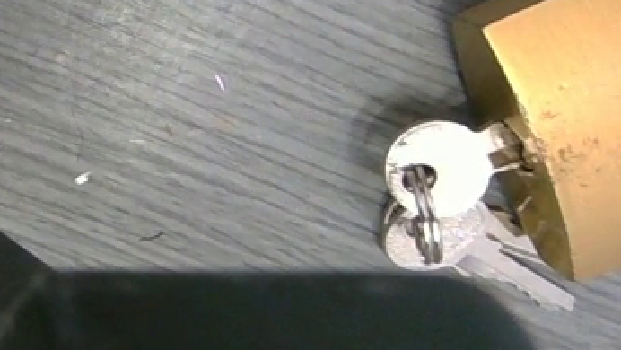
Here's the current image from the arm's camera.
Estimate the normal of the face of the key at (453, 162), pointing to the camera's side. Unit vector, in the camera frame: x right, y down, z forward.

[0.36, 0.41, -0.84]

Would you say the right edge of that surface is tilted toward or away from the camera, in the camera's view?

away

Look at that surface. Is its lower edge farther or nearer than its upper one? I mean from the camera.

farther

